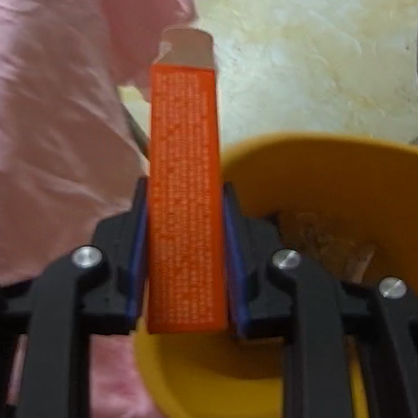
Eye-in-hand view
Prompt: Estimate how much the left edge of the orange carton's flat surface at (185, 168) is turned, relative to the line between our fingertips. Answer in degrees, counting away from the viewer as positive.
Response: -4

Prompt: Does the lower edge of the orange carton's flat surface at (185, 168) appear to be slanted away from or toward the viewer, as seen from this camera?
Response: Toward.

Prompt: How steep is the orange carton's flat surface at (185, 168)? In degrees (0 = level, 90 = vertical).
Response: 16 degrees.

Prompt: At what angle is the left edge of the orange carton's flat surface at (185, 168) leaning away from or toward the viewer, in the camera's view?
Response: 4 degrees toward.

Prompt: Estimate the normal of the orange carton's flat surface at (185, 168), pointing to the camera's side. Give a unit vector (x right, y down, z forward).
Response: [0.13, -0.17, -0.98]

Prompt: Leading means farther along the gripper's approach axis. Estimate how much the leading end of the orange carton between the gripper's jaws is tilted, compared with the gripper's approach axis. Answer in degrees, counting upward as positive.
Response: 50

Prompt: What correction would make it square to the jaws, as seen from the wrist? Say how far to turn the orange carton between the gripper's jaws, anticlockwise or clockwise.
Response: Turn it 3 degrees clockwise.

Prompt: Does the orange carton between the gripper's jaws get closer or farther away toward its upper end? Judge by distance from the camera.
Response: Farther away.

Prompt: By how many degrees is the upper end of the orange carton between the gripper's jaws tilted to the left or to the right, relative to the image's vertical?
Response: 3 degrees left.

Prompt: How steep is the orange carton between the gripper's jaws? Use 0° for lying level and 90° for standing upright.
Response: 3 degrees.

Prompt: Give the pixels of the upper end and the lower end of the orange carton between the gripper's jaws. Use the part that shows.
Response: (180, 27) and (194, 333)

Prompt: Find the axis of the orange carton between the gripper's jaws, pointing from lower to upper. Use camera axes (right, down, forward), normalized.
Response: [-0.06, -0.98, 0.16]

